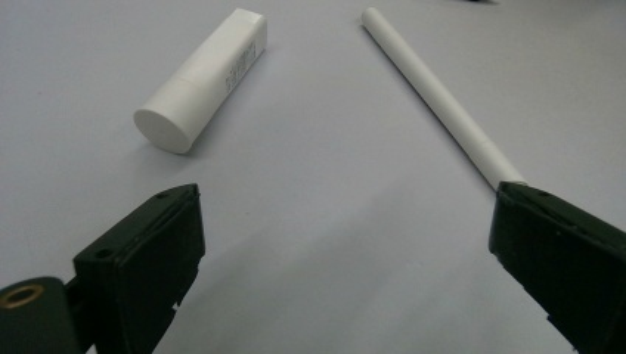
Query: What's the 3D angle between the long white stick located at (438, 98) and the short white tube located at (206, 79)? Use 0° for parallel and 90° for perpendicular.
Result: 41 degrees.
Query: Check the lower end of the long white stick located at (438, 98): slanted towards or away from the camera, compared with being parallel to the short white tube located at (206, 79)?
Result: Away.
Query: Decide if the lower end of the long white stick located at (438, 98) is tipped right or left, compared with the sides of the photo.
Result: Right.
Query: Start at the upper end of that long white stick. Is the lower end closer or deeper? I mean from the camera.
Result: Closer.
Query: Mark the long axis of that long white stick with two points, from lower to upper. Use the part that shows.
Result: (513, 189) and (365, 10)
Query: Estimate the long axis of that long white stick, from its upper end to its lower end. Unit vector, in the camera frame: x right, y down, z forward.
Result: x=0.39, y=0.80, z=-0.46
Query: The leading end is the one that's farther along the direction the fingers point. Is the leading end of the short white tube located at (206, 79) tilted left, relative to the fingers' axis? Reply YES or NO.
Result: NO
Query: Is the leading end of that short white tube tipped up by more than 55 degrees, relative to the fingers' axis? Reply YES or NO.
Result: NO
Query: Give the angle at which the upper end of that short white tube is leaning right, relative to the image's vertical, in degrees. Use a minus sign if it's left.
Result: 40
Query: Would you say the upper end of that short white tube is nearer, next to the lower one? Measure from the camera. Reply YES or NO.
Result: NO
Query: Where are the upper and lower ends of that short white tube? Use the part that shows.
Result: (260, 13) and (152, 144)
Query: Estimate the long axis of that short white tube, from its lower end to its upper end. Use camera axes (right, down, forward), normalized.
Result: x=0.30, y=-0.77, z=0.57
